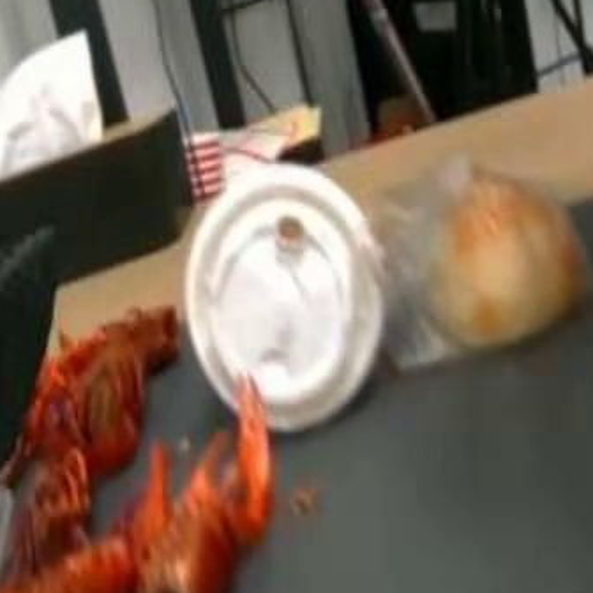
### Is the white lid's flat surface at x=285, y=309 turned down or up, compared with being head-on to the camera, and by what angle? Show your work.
Normal (right, down, forward): [-0.10, 0.12, -0.99]
Result: Down by 8°

